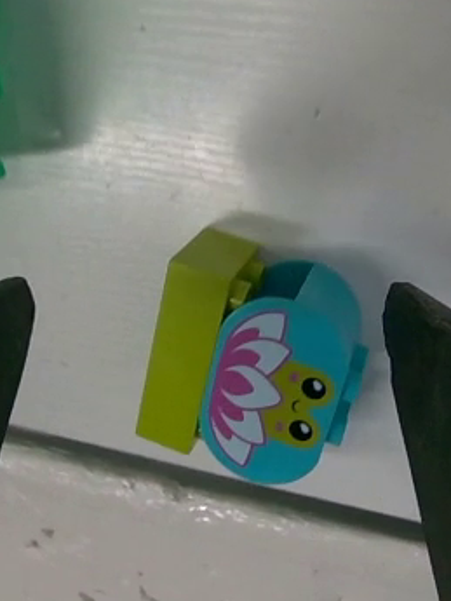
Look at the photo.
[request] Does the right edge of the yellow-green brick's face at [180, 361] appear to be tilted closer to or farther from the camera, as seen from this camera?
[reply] Closer.
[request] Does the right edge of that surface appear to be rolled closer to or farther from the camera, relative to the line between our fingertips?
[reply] Closer.
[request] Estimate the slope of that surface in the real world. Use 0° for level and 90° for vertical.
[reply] 1 degree.
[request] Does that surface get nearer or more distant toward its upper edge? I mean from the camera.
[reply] Nearer.
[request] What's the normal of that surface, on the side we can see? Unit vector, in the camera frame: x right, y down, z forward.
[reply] [-0.31, 0.36, -0.88]
